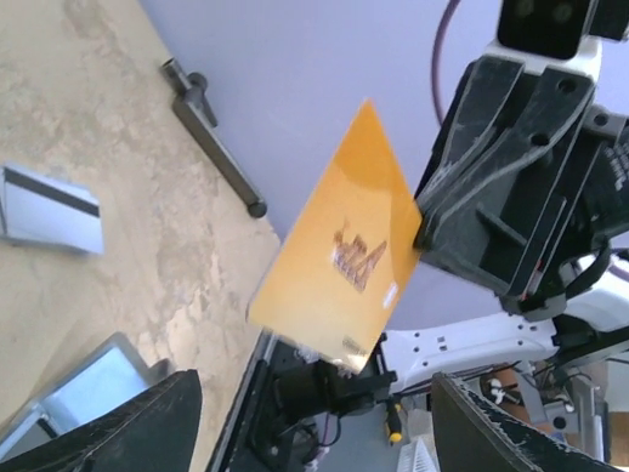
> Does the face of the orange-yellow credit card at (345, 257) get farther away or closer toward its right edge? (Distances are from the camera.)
Farther away.
